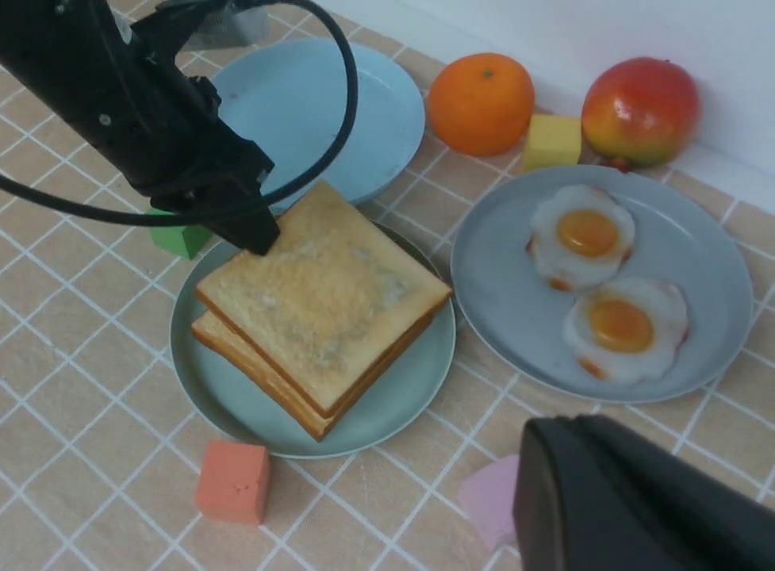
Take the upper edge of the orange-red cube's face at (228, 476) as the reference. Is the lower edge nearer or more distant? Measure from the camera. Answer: Nearer.
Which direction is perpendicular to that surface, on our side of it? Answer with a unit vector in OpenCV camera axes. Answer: [0.02, -0.57, -0.82]
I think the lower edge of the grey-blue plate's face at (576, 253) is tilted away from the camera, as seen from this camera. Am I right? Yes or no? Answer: No.
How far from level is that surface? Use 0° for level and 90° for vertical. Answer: 3 degrees.
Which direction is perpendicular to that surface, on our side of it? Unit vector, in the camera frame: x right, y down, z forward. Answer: [-0.02, -0.52, -0.85]
